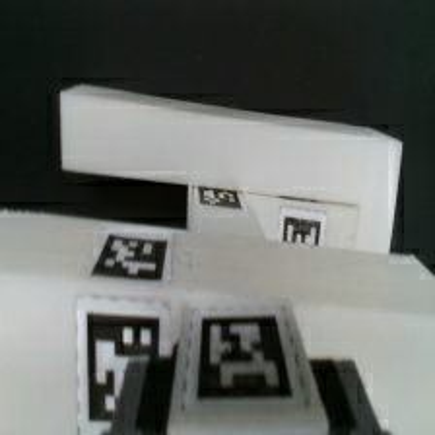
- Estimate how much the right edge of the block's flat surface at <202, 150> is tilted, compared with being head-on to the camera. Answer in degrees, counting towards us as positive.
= -4
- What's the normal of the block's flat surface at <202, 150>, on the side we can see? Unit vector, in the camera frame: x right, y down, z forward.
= x=0.11, y=0.26, z=-0.96
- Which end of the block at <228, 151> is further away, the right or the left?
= the right end
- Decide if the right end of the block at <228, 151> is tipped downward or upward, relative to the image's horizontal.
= downward
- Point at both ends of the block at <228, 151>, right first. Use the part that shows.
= <398, 175> and <60, 126>
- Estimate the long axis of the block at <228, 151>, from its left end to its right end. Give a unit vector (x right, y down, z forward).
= x=0.99, y=0.06, z=0.13
